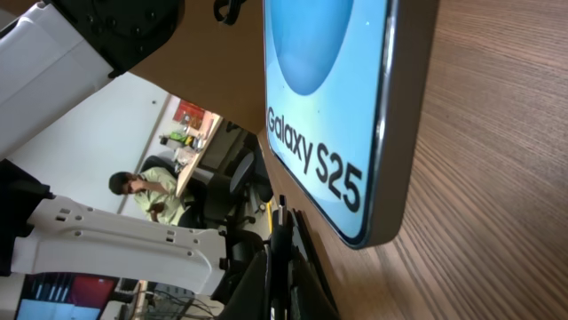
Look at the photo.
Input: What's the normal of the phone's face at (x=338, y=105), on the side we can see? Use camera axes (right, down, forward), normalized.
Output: [-0.96, 0.10, -0.27]
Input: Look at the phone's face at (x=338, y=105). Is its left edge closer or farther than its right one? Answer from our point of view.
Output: farther
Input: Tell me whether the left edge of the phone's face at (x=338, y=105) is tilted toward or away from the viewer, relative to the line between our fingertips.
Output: away
